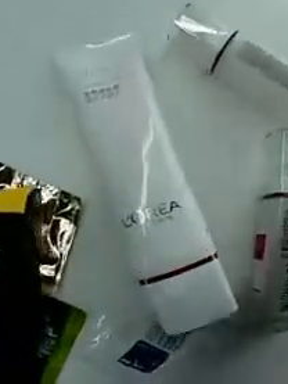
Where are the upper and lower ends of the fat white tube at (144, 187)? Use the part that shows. (94, 42) and (206, 324)
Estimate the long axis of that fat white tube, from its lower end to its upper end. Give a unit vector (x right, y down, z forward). (-0.33, -0.90, 0.30)
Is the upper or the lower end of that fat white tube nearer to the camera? lower
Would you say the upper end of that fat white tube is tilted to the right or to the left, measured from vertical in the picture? left
